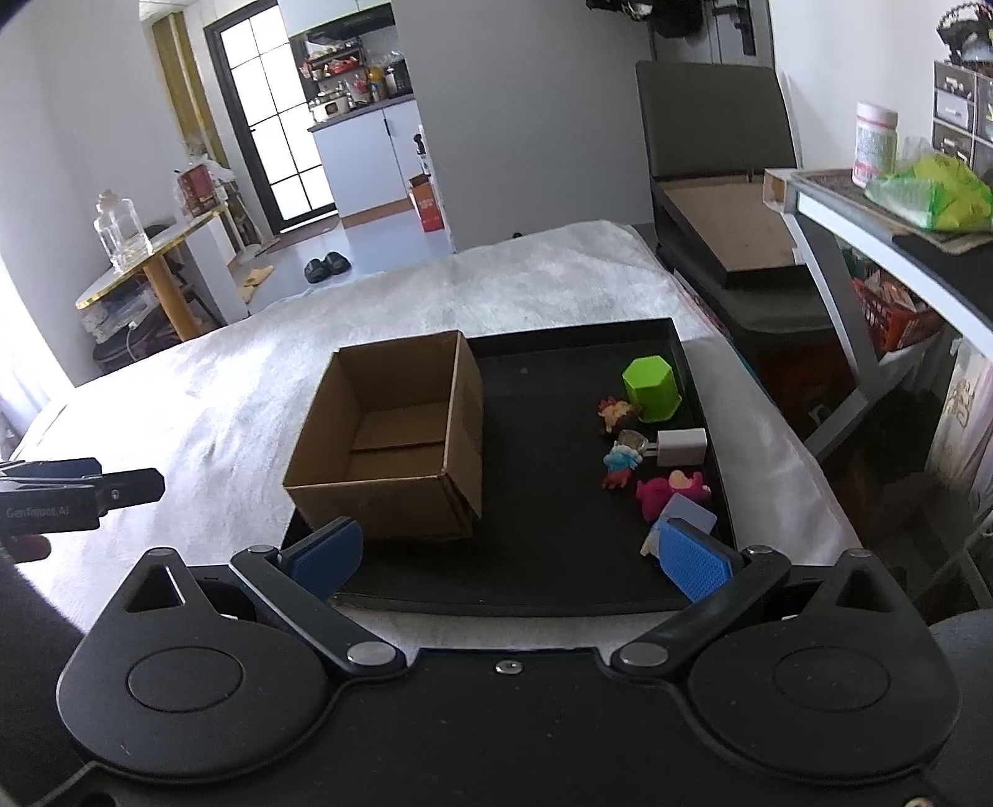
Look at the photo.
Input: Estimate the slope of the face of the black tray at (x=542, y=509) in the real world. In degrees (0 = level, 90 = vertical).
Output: 2 deg.
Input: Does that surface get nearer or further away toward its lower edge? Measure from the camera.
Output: Nearer.
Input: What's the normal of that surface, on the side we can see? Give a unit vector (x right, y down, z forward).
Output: [-0.19, -0.73, -0.66]
